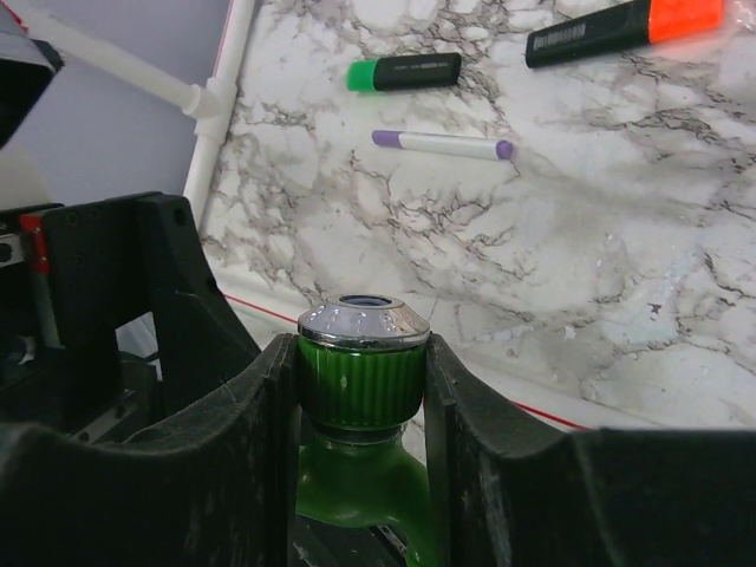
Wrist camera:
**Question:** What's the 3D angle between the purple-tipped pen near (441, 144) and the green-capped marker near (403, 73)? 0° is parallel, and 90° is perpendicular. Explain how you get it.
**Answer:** Ends: right (513, 151); left (371, 137)
Axis, left to right (right, down, forward): (0.73, 0.26, -0.63)
Other ends: right (461, 68); left (345, 79)
Other axis, left to right: (0.79, 0.18, -0.59)
Result: 6 deg

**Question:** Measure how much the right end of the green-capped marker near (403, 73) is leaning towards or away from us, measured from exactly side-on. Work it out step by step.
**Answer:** Ends: right (461, 68); left (345, 79)
Axis, left to right (right, down, forward): (0.79, 0.18, -0.59)
Result: 35 deg towards us

